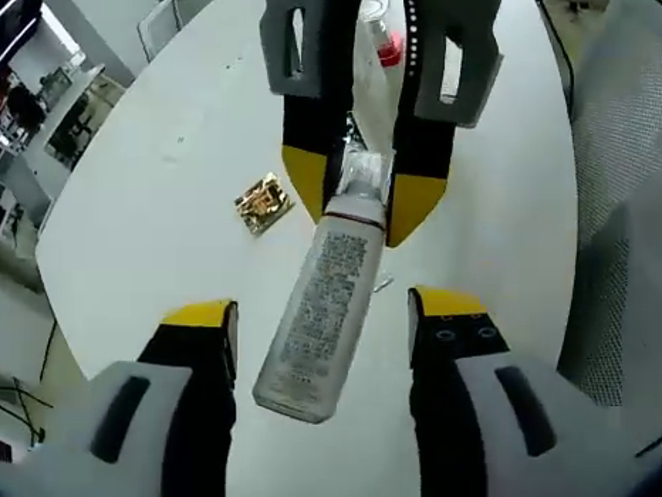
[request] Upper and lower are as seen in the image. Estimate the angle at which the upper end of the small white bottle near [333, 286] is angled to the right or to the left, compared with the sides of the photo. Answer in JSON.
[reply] {"direction": "right", "degrees": 18}
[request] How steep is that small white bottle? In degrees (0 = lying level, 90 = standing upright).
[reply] 13 degrees
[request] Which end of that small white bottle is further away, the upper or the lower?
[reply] The upper end
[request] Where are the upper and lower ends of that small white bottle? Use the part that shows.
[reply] [373, 150] and [286, 415]
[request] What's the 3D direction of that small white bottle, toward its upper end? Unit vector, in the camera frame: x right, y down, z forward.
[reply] [0.28, -0.85, 0.45]
